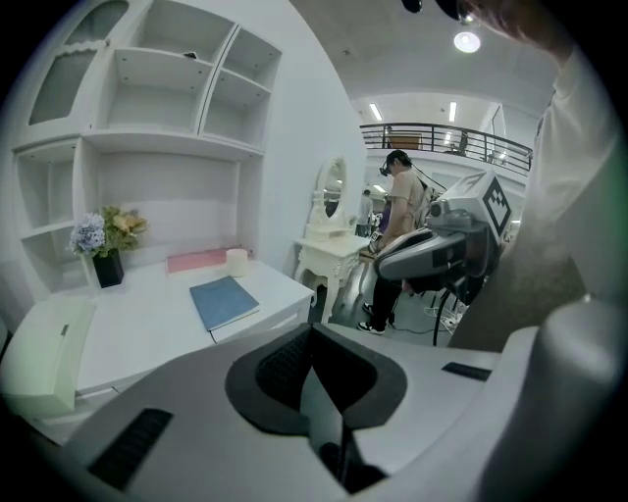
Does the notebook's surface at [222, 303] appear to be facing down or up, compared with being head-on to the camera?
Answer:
up
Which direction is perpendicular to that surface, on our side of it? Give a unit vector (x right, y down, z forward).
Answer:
(0.09, -0.94, -0.33)
